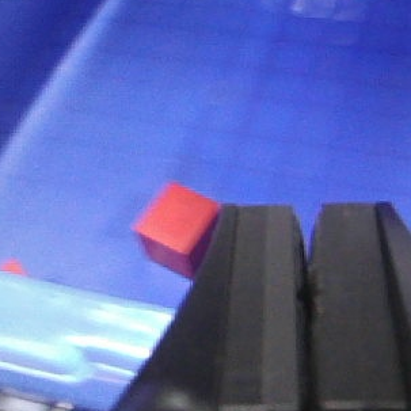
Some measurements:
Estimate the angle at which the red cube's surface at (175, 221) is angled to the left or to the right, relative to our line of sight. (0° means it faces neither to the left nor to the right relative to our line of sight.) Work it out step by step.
Normal (right, down, forward): x=-0.13, y=-0.58, z=-0.80
Result: left by 12 degrees

